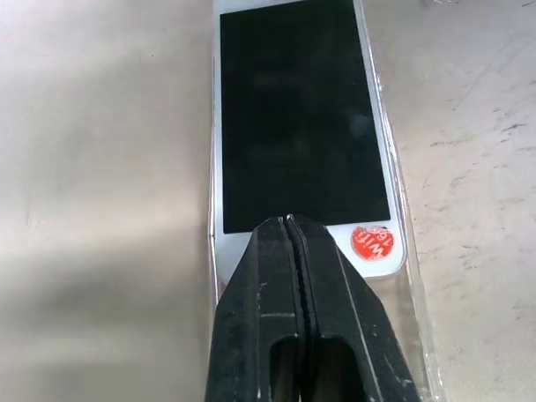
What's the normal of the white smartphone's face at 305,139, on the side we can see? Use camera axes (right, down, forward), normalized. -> (-0.12, -0.37, -0.92)
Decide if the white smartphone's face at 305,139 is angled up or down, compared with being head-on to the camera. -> Up
